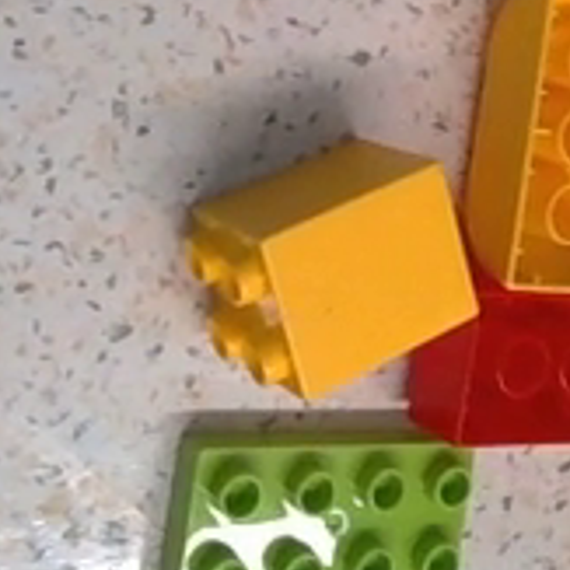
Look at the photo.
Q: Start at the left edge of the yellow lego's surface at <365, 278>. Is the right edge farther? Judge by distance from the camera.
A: Yes
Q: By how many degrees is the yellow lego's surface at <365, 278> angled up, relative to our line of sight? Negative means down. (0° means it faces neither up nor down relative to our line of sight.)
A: -14
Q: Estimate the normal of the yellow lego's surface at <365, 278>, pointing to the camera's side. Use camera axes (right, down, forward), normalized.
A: (0.43, 0.21, -0.88)
